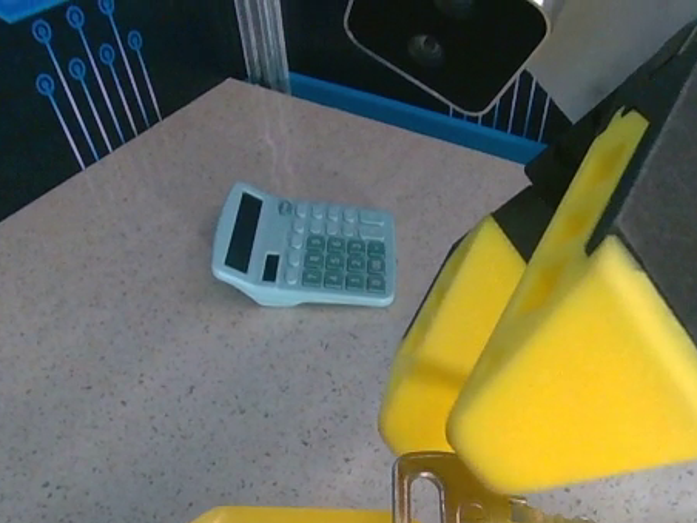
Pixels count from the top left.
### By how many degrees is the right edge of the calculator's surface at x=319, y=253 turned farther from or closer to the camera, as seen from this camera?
farther by 4 deg

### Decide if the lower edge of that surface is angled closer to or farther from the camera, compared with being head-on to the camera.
closer

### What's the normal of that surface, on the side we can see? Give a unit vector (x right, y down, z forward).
x=0.08, y=-0.75, z=-0.66

